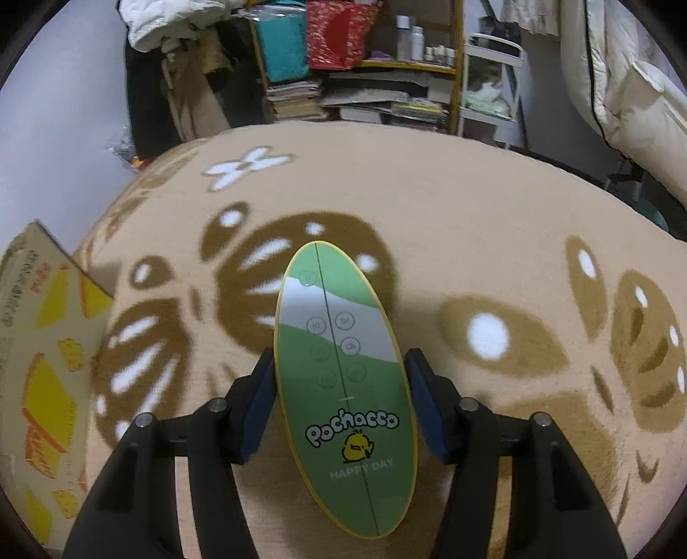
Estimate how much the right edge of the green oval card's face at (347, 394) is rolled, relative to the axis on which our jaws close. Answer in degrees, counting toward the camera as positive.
-2
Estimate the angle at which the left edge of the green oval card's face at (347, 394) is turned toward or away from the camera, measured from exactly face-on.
toward by 3°
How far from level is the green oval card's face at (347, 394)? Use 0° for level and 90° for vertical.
8°
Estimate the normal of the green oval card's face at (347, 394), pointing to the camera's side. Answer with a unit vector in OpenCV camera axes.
[0.03, -0.50, -0.86]
